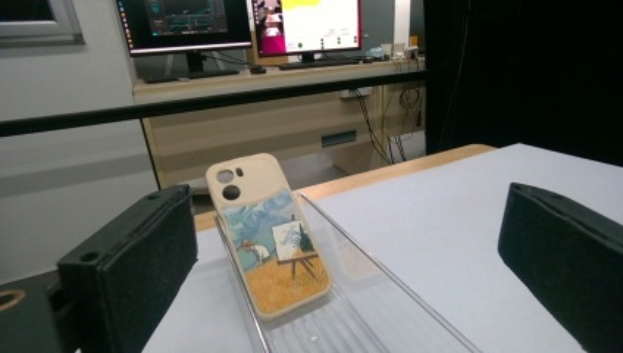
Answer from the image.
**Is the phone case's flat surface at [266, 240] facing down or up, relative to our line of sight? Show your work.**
Normal (right, down, forward): [0.21, -0.53, -0.82]
Result: up

